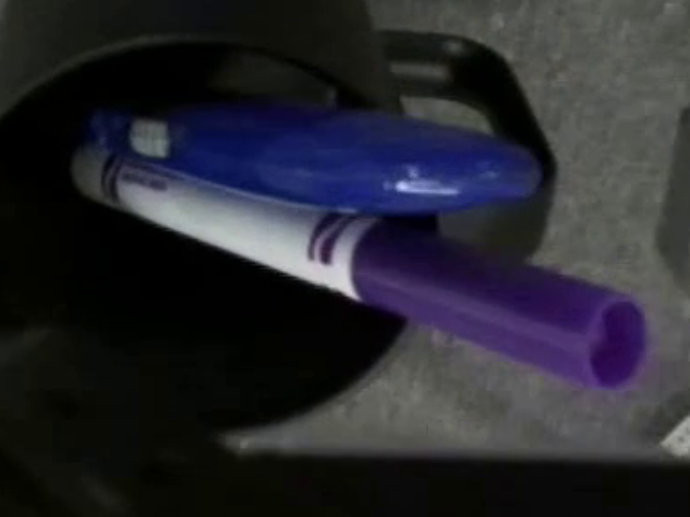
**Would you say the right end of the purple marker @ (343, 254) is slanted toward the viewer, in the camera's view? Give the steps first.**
Ends: right (644, 352); left (71, 166)
Axis, left to right (right, down, forward): [0.66, 0.21, -0.72]
Result: yes

